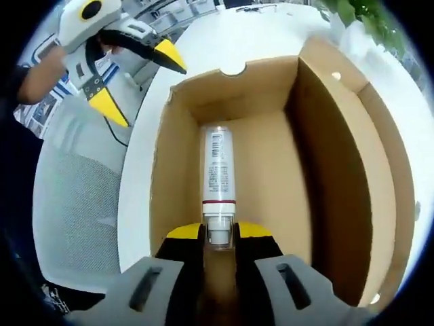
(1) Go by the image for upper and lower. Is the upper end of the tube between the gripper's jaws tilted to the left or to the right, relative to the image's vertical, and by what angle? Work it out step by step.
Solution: Ends: upper x=217, y=126; lower x=219, y=249
Result: 1 degree to the left
